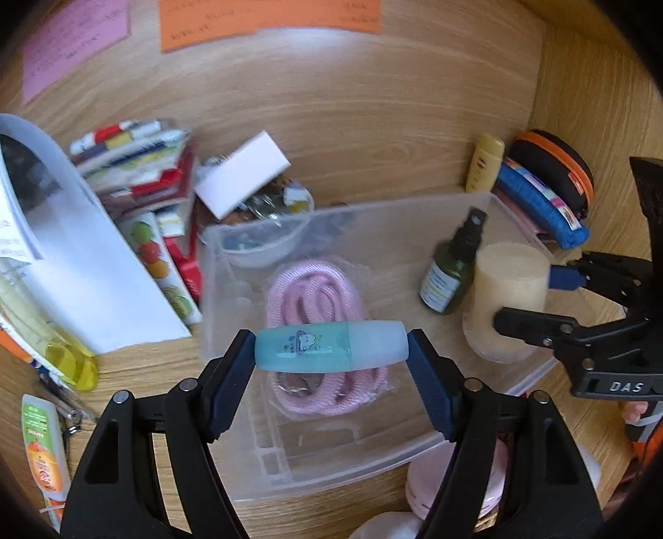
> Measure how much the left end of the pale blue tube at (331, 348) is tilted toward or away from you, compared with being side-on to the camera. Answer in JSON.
{"direction": "toward", "degrees": 3}
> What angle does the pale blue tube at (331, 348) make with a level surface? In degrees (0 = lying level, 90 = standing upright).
1°.
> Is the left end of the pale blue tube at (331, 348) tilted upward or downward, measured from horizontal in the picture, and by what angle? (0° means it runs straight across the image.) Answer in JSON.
{"direction": "down", "degrees": 3}
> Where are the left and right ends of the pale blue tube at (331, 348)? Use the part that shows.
(254, 350) and (407, 341)
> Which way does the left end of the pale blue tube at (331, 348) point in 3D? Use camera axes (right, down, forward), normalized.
(-1.00, 0.04, -0.06)
